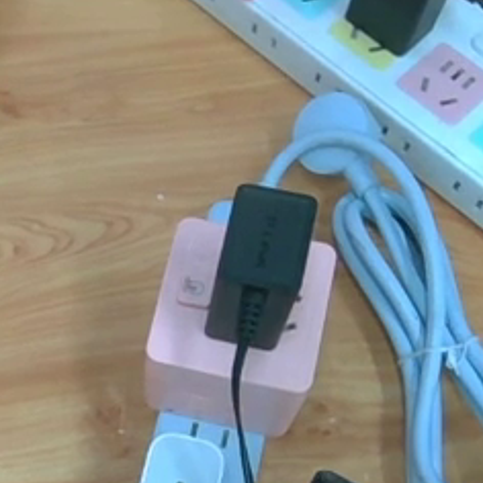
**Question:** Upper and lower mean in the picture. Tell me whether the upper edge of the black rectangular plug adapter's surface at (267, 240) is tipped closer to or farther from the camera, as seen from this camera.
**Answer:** Farther from the camera

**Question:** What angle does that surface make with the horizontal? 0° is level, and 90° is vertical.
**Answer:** 3°

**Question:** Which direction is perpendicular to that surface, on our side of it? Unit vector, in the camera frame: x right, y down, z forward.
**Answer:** (0.10, -0.42, -0.90)

